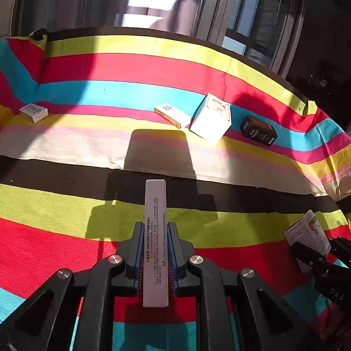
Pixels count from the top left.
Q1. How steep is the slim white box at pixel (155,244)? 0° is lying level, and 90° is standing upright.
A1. 8°.

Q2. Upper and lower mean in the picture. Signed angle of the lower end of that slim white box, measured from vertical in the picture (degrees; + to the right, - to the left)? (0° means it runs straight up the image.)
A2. 0

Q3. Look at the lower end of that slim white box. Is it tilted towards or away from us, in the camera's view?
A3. Towards us.

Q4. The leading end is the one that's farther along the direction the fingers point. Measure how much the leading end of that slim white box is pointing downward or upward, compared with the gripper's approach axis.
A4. 41° upward.

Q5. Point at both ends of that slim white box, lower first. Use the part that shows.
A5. (155,307) and (155,179)

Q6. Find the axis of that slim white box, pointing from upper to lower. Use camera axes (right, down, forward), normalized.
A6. [0.07, 0.81, -0.59]

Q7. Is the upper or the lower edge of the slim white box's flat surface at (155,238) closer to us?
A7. The lower edge.

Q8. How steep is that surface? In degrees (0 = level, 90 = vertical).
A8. 16°.

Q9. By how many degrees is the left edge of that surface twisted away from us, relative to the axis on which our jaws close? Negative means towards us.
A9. 5

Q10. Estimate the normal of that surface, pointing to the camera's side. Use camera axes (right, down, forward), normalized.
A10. [0.04, -0.59, -0.81]

